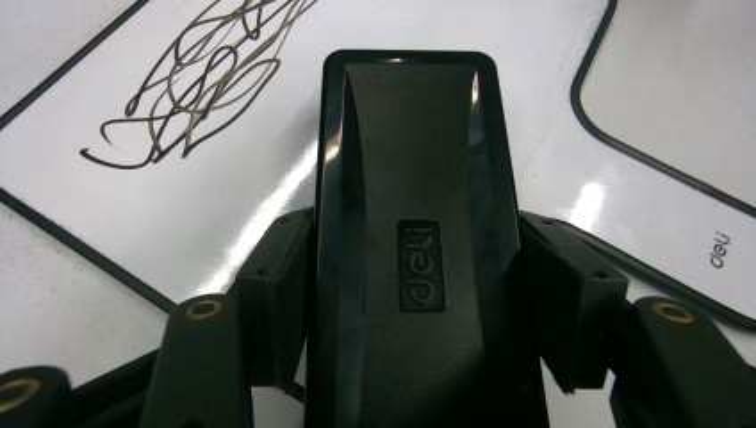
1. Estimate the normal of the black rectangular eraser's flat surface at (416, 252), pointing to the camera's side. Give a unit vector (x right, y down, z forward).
[0.05, -0.36, -0.93]
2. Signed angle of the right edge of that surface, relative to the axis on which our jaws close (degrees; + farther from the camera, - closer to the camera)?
3
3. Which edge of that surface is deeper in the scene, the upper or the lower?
The upper edge.
